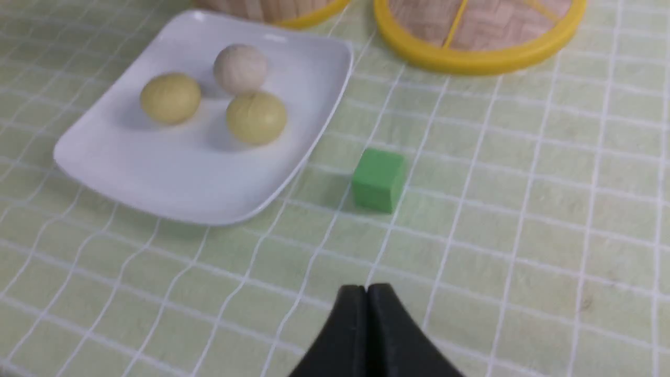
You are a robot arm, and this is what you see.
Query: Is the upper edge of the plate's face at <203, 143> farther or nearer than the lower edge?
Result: farther
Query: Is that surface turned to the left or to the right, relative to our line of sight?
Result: to the left
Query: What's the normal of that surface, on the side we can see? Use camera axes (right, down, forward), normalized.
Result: x=-0.11, y=-0.54, z=-0.84
